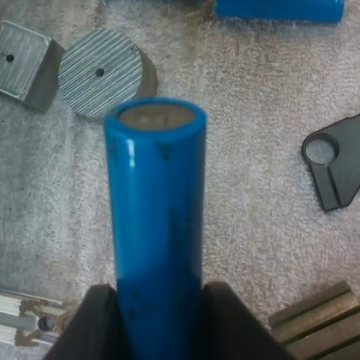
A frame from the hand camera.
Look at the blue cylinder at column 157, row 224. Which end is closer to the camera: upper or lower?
the upper end

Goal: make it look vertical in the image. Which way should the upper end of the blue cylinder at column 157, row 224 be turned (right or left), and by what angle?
turn it 2 deg right

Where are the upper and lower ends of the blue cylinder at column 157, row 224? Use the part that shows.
column 153, row 97 and column 161, row 359

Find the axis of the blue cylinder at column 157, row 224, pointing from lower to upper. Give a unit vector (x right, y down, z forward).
[0.00, -0.87, -0.49]

